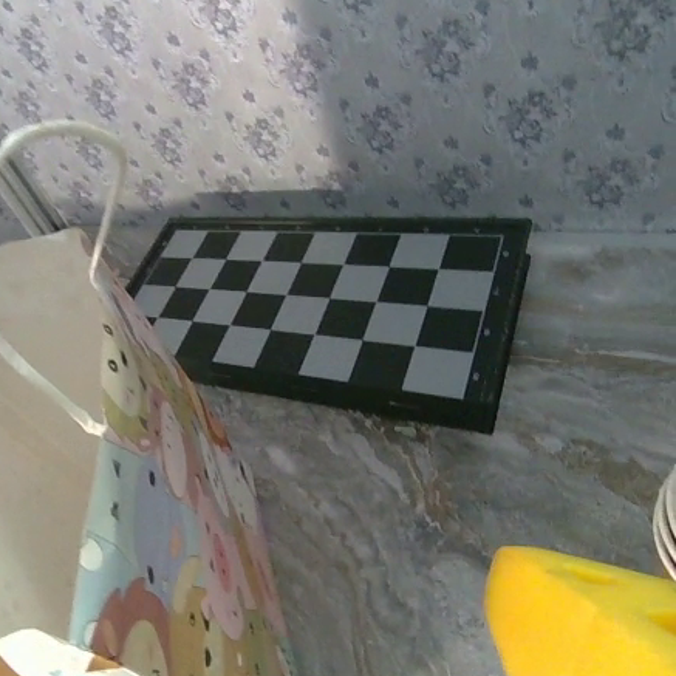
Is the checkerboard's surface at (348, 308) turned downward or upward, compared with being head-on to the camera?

up

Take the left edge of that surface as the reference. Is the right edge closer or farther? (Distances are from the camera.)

closer

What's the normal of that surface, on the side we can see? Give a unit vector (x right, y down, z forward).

[-0.19, -0.62, -0.76]

